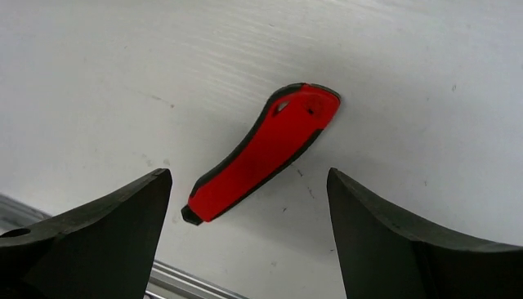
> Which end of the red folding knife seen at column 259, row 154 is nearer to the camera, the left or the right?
Right.
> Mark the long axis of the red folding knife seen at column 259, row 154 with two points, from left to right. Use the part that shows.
column 188, row 223 and column 328, row 85
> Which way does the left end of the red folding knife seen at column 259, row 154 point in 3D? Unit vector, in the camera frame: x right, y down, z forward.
(-0.63, 0.63, 0.46)
